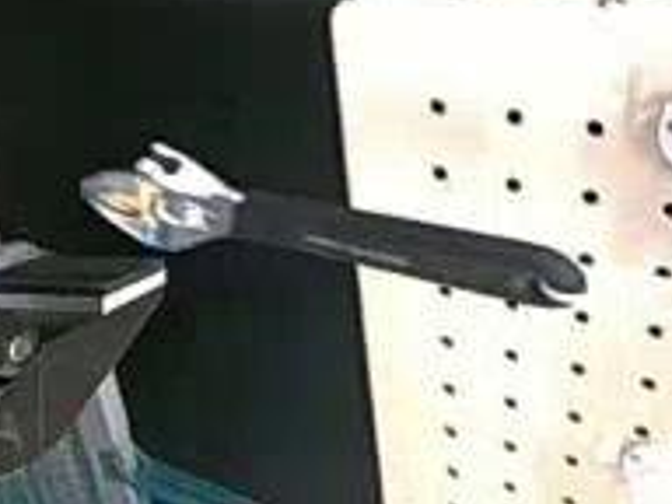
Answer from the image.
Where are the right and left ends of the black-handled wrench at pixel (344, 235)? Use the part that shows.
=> (585, 284) and (81, 181)
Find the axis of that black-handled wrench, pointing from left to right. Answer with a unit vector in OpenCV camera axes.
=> (0.89, 0.20, -0.40)
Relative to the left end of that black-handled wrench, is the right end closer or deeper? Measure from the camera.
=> Closer.
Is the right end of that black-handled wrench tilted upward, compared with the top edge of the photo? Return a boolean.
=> False
